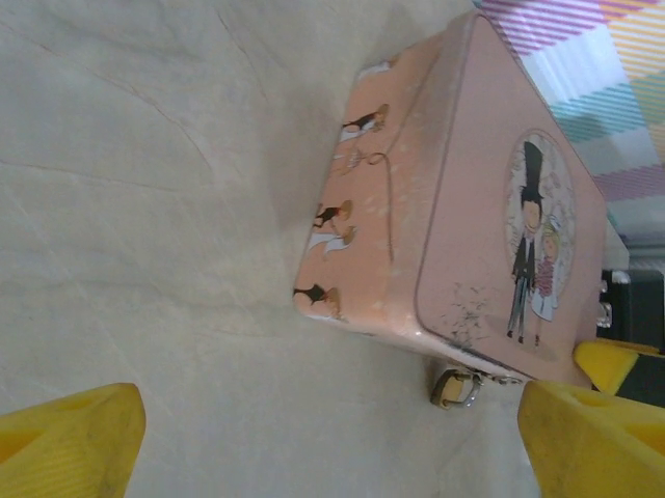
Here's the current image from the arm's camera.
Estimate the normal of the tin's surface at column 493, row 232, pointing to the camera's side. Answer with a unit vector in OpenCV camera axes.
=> [0.66, -0.02, -0.75]
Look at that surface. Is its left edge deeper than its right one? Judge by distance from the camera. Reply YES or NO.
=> NO
